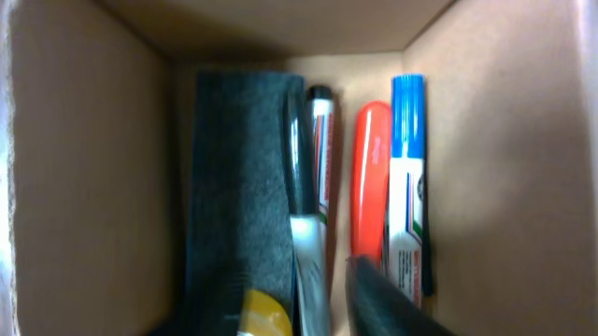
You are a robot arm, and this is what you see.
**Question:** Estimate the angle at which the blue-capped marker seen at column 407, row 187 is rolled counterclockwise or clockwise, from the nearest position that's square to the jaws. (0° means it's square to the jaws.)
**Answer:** 0 degrees

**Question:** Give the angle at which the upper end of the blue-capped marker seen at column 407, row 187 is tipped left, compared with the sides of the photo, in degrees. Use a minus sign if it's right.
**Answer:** -1

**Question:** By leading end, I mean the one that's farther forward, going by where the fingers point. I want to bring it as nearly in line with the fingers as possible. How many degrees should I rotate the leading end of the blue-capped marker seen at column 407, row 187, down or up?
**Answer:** Turn it 69 degrees down

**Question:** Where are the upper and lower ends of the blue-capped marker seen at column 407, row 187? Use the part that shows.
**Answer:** column 409, row 74 and column 404, row 304

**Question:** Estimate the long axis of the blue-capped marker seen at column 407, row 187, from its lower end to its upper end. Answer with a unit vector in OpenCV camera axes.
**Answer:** [0.00, -1.00, -0.06]

